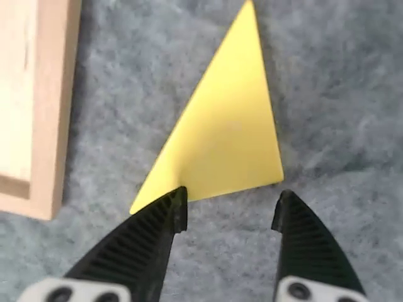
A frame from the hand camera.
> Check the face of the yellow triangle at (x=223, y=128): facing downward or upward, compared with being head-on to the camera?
Downward
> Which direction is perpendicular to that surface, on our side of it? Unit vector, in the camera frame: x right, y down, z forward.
[-0.12, 0.43, -0.90]
